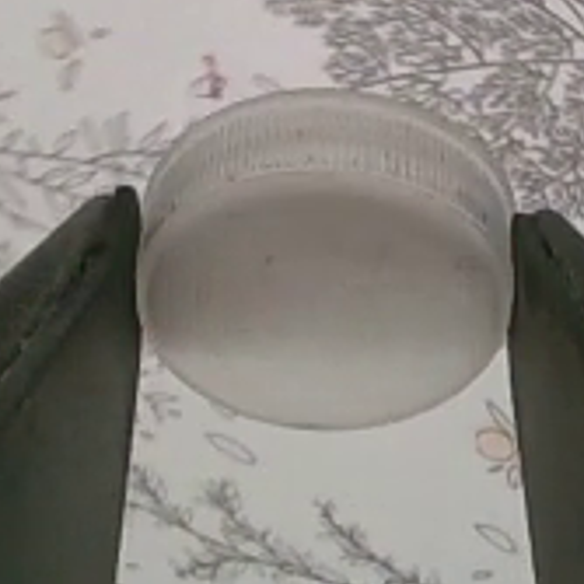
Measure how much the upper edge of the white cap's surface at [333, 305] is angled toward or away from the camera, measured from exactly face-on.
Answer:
Toward by 42°.
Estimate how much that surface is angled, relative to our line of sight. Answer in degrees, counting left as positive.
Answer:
2
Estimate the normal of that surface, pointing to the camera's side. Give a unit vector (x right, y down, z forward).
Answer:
(-0.05, 0.66, -0.75)
